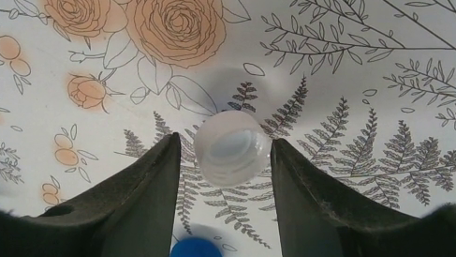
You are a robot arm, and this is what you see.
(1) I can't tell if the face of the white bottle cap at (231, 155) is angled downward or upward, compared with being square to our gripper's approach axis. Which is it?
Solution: Up.
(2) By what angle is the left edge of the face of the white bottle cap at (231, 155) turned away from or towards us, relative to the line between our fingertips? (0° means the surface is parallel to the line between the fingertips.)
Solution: Towards by 11°.
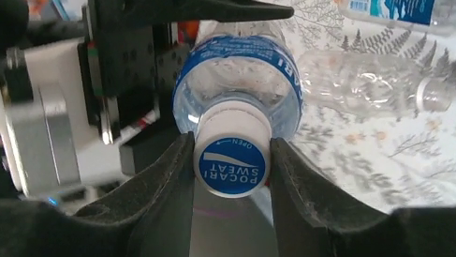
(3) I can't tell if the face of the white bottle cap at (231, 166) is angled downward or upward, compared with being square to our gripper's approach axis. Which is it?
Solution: Up.
